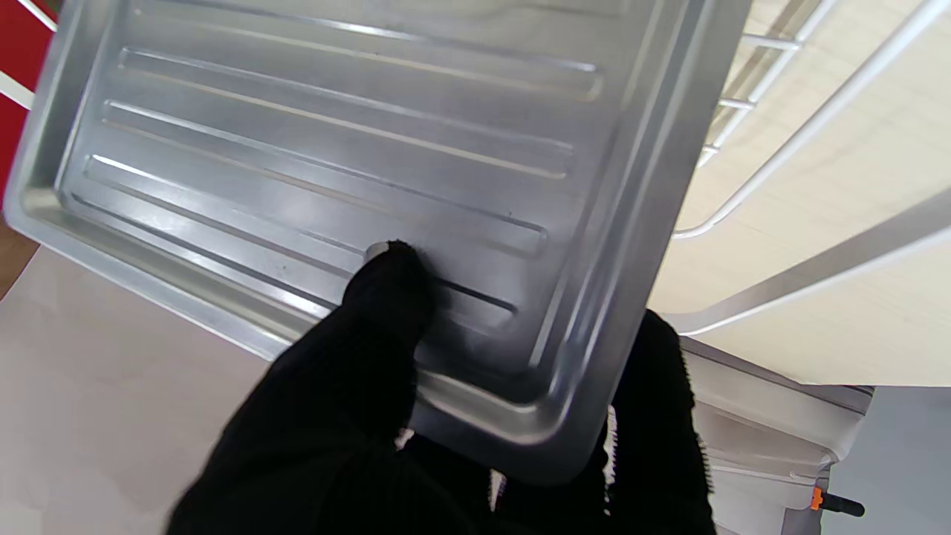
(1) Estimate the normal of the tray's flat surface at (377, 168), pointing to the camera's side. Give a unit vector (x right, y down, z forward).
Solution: [-0.25, 0.00, -0.97]
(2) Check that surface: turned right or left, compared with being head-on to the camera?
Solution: left
